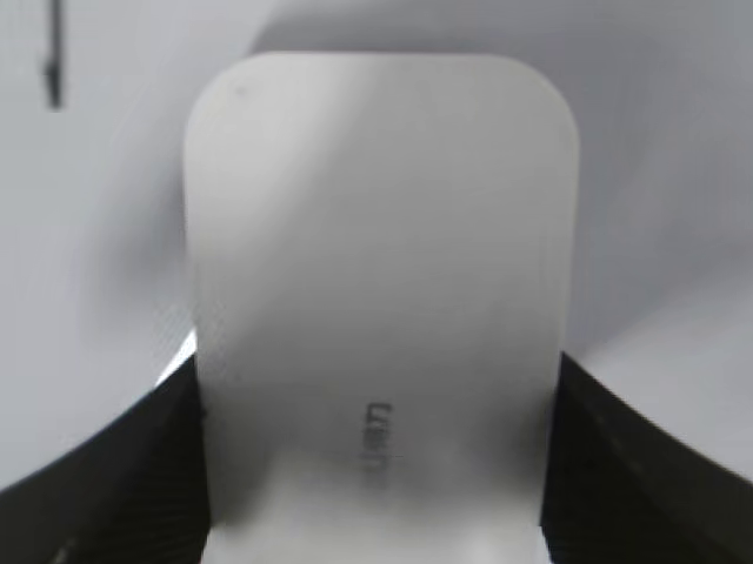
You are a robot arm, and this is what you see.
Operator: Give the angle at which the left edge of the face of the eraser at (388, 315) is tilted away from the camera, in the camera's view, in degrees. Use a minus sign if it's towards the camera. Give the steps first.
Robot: Normal (right, down, forward): (0.02, 0.28, -0.96)
Result: -2
